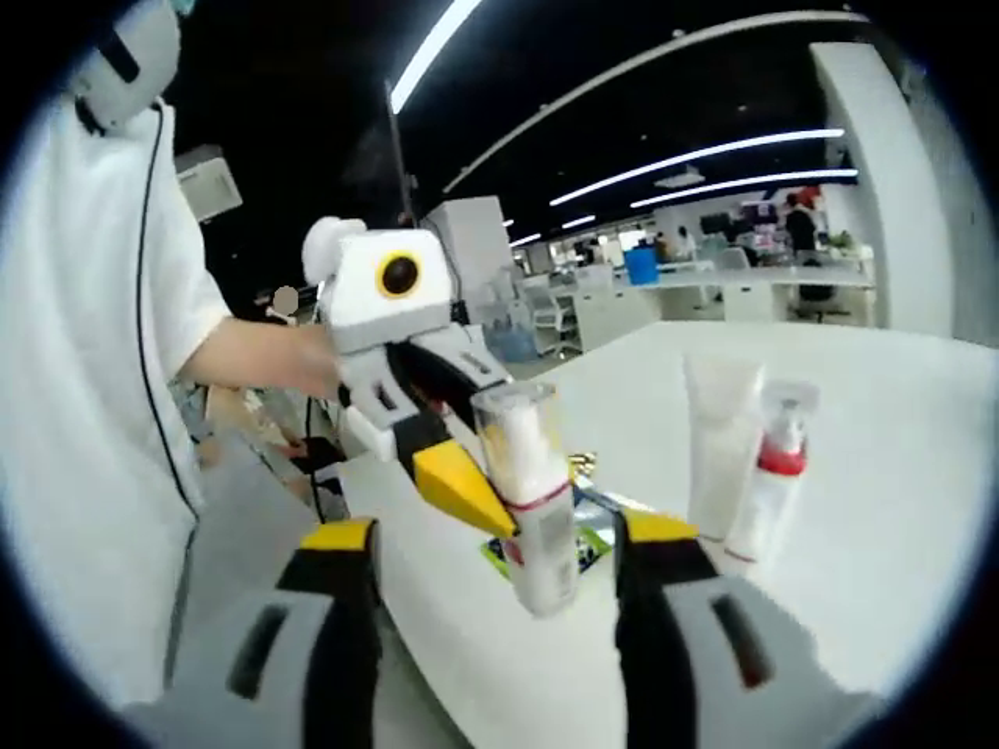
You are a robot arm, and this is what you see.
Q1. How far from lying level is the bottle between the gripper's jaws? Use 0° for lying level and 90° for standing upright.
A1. 84 degrees

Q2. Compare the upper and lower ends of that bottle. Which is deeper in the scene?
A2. the lower end

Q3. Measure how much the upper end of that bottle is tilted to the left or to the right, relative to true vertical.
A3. 2 degrees to the right

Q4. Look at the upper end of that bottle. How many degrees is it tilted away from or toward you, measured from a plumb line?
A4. 6 degrees away from me

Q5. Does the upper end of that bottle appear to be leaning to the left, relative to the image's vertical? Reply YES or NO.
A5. YES

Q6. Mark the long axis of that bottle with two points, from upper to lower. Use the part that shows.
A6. (x=510, y=383) and (x=557, y=613)

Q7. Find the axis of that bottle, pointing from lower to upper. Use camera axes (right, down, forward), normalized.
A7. [-0.21, -0.96, -0.17]

